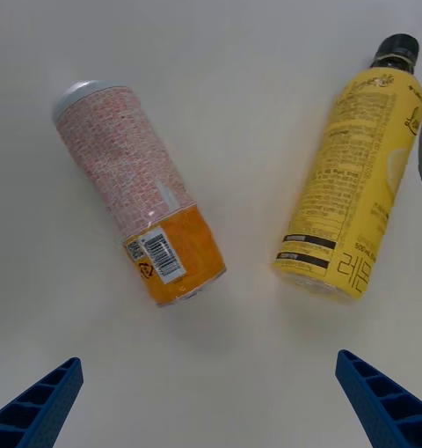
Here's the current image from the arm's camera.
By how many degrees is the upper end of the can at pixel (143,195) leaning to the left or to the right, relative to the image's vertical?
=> 29° left
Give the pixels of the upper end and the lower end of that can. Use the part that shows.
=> (80,81) and (197,292)
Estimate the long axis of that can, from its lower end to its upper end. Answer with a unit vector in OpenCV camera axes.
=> x=-0.48, y=-0.88, z=-0.01
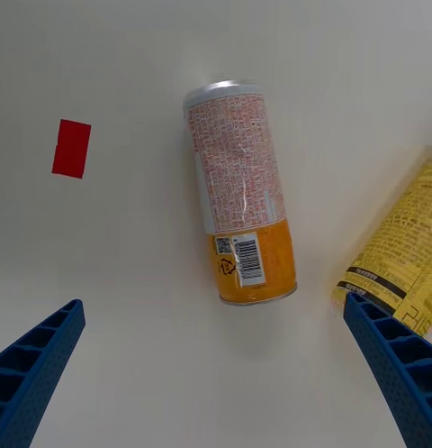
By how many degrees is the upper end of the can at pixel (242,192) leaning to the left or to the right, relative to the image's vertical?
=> 12° left
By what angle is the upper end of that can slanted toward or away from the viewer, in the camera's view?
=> 2° toward
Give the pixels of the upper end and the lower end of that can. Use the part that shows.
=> (218,82) and (265,301)
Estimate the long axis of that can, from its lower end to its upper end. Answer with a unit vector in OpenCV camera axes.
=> x=-0.21, y=-0.97, z=-0.10
